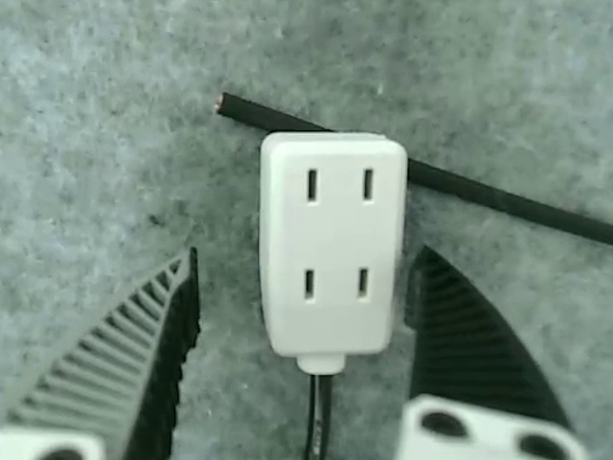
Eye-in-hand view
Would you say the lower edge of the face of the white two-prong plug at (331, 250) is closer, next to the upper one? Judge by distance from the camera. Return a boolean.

false

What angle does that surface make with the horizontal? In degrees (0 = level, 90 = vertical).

5 degrees

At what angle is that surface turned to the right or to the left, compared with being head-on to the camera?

11 degrees right

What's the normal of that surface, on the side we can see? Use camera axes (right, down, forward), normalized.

[0.15, 0.22, -0.97]

